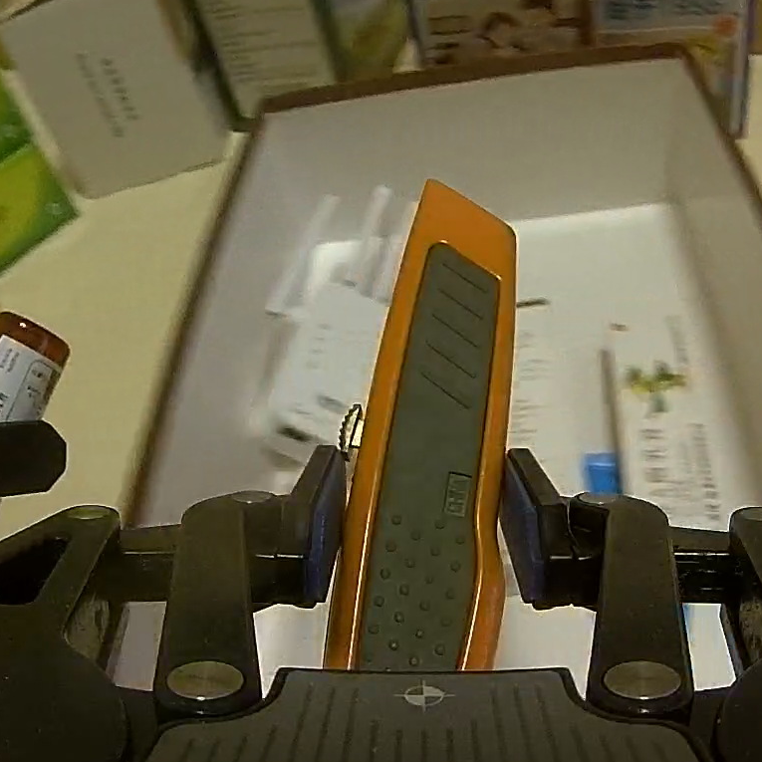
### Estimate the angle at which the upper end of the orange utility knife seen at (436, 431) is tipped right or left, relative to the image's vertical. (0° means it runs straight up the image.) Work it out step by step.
Ends: upper (465, 184); lower (405, 677)
Result: 7° right

